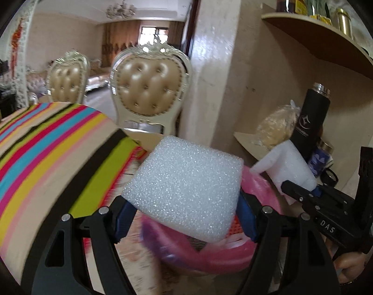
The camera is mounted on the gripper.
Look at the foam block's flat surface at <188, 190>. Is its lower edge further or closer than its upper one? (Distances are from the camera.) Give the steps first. Normal (right, down, forward): x=0.06, y=-0.64, z=-0.77
Result: Closer.
